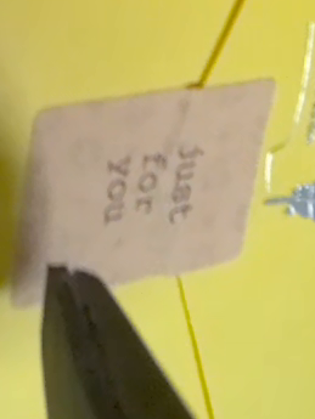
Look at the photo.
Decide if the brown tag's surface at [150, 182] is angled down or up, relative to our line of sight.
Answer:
down
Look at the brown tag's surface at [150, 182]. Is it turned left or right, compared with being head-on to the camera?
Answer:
right
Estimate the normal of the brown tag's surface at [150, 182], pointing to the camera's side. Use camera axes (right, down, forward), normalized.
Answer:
(0.57, 0.55, -0.61)
